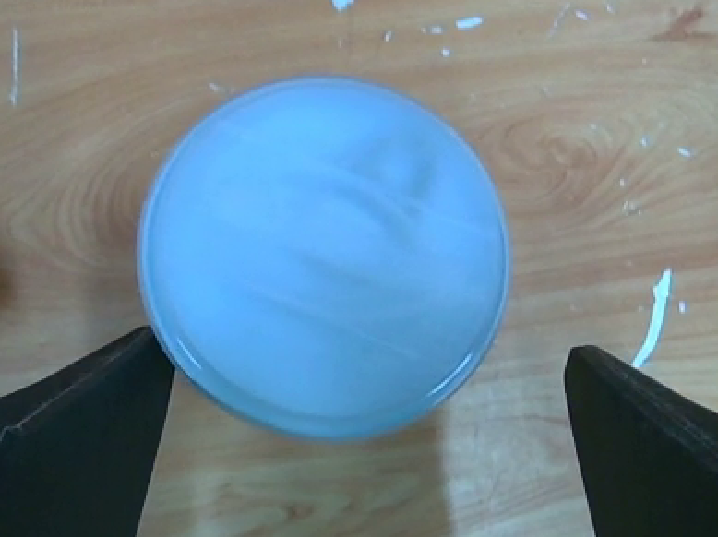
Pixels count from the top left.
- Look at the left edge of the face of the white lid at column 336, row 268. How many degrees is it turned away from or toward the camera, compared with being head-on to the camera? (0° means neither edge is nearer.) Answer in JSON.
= {"direction": "toward", "degrees": 6}
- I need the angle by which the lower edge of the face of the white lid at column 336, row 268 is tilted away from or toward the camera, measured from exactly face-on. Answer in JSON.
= {"direction": "toward", "degrees": 9}
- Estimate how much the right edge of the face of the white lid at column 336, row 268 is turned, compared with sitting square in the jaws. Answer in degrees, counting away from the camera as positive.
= 9
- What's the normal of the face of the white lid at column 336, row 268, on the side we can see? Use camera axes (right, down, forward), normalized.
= (0.14, -0.15, -0.98)
